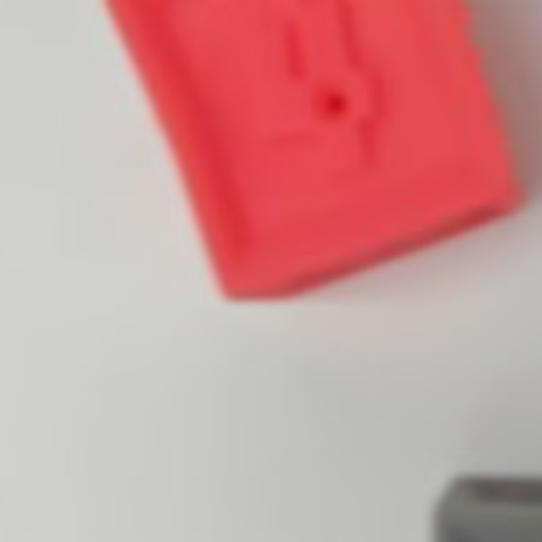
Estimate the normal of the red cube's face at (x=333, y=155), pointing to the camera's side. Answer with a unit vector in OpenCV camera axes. x=-0.14, y=-0.06, z=-0.99
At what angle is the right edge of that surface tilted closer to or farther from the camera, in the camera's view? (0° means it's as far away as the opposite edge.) closer to the camera by 6°
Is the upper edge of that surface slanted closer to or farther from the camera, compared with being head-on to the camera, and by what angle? farther from the camera by 7°
